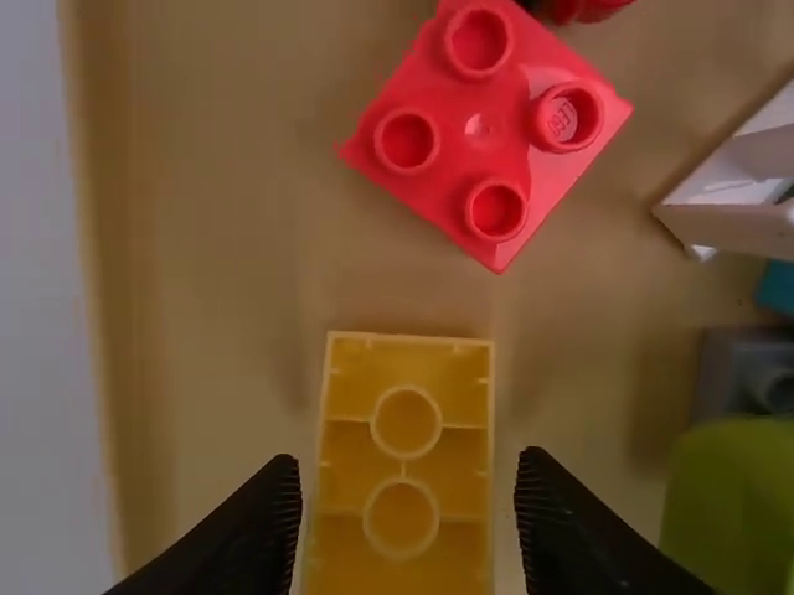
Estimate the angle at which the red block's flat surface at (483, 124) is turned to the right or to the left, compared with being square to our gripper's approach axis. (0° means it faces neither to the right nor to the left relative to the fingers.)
to the left by 1°

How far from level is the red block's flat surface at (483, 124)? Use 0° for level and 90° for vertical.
2°

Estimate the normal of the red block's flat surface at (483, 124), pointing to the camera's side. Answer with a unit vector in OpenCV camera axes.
x=-0.03, y=0.24, z=-0.97

